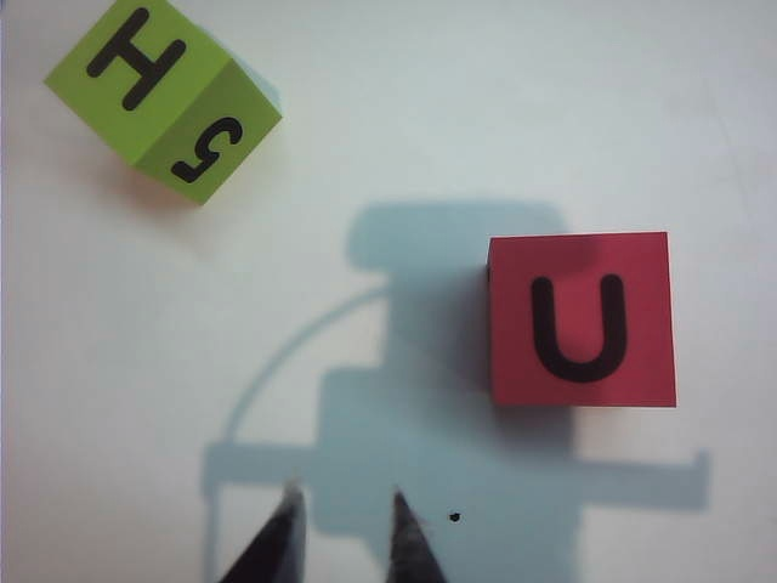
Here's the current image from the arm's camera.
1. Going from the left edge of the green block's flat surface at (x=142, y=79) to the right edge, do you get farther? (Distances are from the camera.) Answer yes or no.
No.
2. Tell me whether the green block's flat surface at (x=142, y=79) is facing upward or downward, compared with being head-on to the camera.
Up.
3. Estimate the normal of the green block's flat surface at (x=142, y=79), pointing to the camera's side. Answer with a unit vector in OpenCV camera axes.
(-0.15, -0.11, -0.98)
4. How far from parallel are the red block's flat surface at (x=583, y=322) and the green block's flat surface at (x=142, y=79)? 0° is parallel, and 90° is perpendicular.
1 degree.
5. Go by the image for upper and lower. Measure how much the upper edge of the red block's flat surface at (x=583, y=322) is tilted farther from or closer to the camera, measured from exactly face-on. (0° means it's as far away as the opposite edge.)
Farther by 4 degrees.
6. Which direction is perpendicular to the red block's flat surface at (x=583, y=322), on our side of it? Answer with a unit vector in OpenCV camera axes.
(-0.14, -0.12, -0.98)
